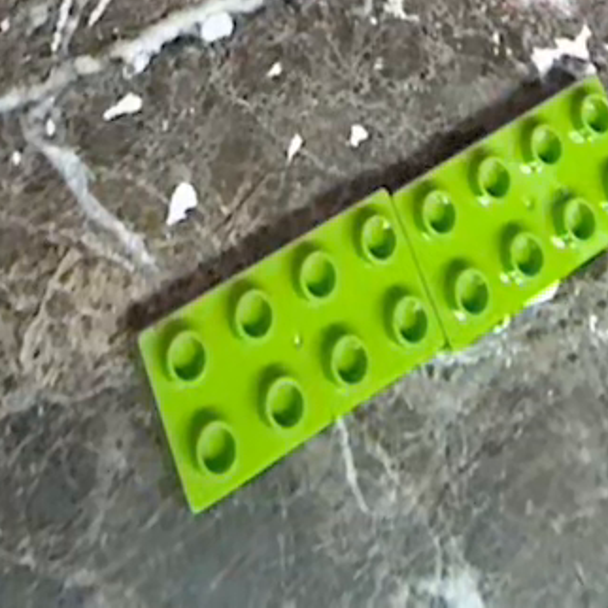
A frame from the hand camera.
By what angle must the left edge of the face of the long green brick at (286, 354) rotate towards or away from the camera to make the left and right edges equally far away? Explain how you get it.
Normal (right, down, forward): [0.28, -0.05, -0.96]
Result: Turn it away from the camera by 16°
